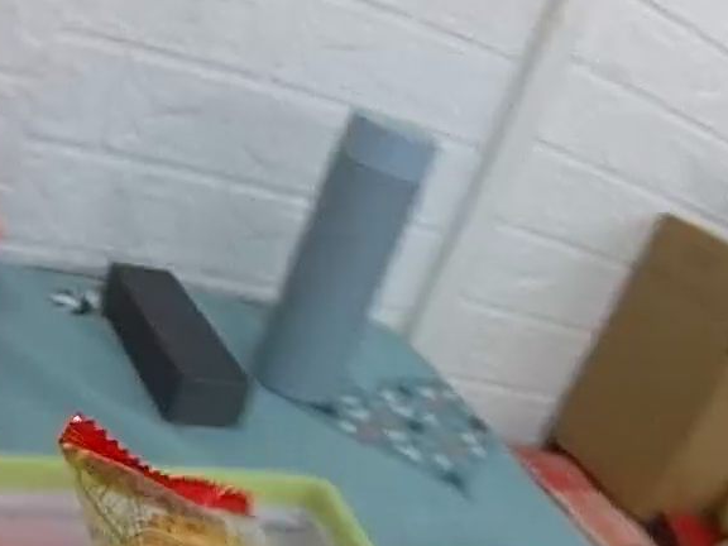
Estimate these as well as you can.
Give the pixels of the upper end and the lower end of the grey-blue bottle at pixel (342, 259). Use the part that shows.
(397, 121) and (286, 397)
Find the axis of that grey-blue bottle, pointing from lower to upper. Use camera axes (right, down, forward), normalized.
x=0.37, y=-0.89, z=-0.27
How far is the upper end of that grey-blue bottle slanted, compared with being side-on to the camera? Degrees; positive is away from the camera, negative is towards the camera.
-16
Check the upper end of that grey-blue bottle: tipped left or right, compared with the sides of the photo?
Right
